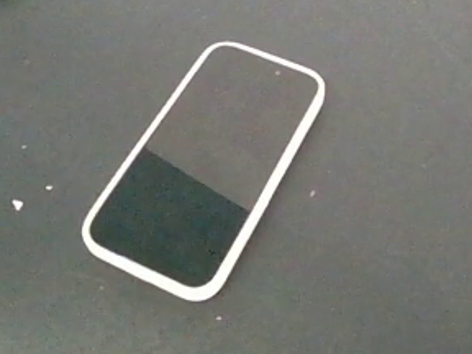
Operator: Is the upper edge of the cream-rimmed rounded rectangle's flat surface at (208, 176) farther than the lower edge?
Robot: yes
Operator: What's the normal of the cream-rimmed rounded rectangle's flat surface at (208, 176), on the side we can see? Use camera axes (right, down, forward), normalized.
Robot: [-0.02, -0.53, -0.85]
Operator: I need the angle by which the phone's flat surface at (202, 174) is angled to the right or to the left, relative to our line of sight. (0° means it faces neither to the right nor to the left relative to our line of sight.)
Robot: 5° left
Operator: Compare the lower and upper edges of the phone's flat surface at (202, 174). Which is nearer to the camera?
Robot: lower
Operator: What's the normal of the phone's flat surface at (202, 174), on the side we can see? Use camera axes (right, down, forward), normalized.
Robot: [-0.02, -0.53, -0.85]
